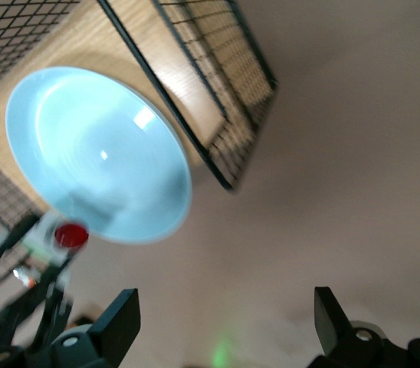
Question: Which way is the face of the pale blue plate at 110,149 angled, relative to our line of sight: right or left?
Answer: Left

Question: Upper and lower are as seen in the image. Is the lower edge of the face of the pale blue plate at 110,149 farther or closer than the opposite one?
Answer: Farther

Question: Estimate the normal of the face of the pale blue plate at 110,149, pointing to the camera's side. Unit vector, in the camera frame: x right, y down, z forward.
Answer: [-0.29, 0.53, -0.79]

